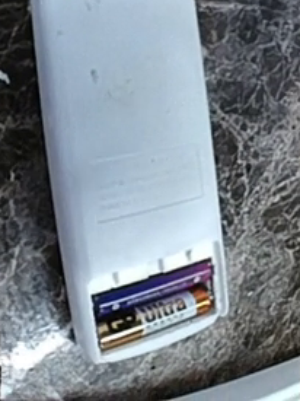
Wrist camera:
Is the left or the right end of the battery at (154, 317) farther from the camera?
The right end
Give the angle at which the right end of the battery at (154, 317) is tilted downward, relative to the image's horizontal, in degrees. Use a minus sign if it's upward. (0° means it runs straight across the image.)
-20
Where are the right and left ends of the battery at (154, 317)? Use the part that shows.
(211, 294) and (96, 337)
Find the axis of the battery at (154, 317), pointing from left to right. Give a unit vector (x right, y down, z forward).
(0.85, -0.22, 0.48)
